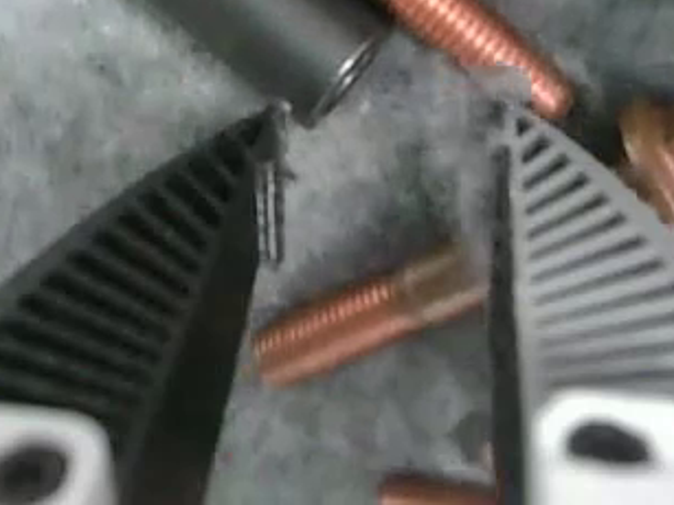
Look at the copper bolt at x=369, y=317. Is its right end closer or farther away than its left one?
Closer
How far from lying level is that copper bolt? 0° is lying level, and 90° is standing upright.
3°
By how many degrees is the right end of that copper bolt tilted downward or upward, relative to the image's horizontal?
23° upward
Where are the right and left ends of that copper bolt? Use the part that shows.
x=479, y=270 and x=257, y=365
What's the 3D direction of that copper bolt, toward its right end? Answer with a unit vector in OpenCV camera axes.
(0.84, -0.37, -0.41)
